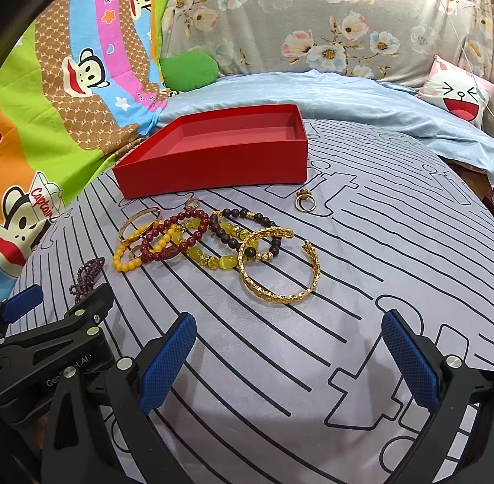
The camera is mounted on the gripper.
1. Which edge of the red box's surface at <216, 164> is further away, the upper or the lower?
Lower.
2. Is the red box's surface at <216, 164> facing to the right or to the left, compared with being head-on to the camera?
Left.
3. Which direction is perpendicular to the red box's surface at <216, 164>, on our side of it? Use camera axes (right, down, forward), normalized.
(-0.10, 0.72, -0.69)
